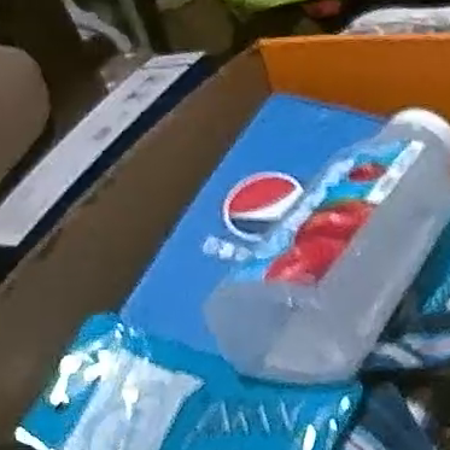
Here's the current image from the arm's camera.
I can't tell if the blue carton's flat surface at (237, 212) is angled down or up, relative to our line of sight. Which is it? Up.
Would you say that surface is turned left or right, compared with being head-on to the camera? Left.
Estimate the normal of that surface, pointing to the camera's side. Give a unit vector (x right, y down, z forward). (-0.26, -0.60, -0.75)
